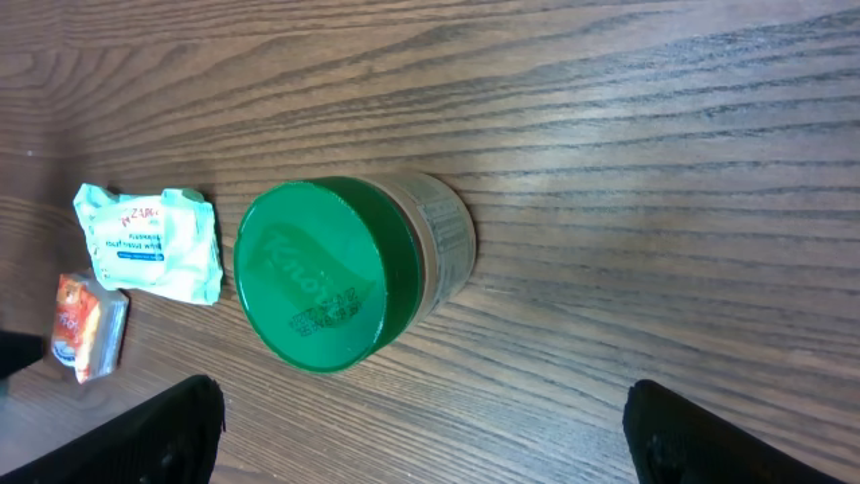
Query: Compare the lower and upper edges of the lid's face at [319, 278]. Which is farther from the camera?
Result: the lower edge
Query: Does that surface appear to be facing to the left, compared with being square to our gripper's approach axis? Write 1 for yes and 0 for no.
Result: 1
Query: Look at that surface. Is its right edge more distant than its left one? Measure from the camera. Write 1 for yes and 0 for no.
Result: 0
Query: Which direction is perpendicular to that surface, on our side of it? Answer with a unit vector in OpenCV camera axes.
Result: x=-0.40, y=0.14, z=-0.90
